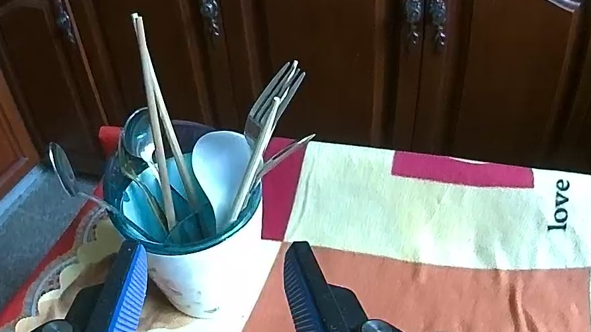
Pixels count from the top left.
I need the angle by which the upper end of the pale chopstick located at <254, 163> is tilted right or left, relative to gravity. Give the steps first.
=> Ends: upper <279, 96>; lower <228, 230>
Axis, lower to upper (right, down, forward): (0.35, -0.77, -0.53)
Up: (-0.05, -0.77, -0.64)
Result: 24° right
